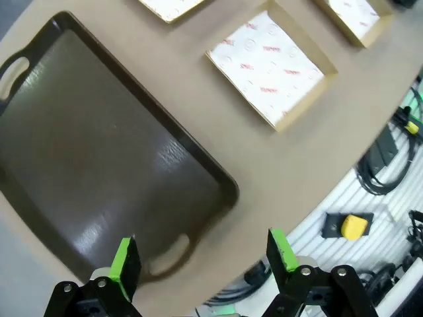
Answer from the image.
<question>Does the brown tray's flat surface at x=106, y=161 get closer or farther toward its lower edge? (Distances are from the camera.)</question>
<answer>farther</answer>
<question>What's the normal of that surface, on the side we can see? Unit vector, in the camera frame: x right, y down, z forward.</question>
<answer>[0.07, 0.13, -0.99]</answer>
